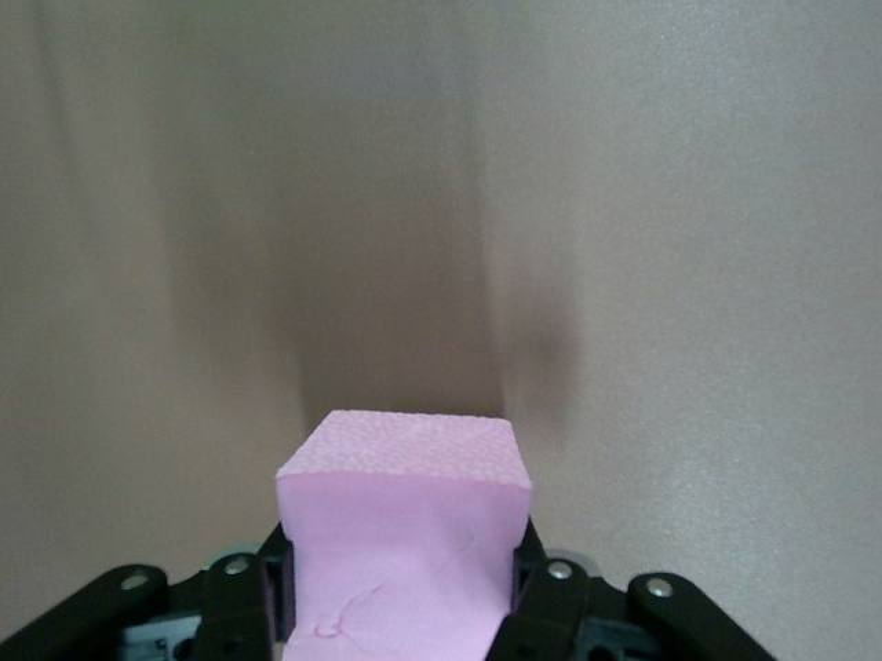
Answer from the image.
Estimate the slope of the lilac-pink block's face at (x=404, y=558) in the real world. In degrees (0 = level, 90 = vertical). 10 degrees
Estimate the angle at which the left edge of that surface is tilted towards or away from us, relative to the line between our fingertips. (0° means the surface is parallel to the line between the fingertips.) 1 degree away
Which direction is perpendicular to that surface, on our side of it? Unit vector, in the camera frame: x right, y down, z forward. [-0.02, 0.06, -1.00]
